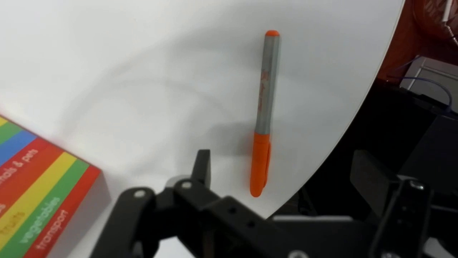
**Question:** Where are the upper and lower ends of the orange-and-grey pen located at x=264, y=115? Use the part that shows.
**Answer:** x=272, y=30 and x=256, y=197

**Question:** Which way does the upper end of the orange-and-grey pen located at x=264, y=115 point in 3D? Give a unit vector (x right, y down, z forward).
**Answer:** x=0.04, y=-0.92, z=-0.38

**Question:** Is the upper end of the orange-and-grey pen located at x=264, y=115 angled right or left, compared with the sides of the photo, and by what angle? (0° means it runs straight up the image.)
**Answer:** 5° right

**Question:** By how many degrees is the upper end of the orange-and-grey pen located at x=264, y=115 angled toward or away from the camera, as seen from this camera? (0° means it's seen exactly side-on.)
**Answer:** 21° toward the camera

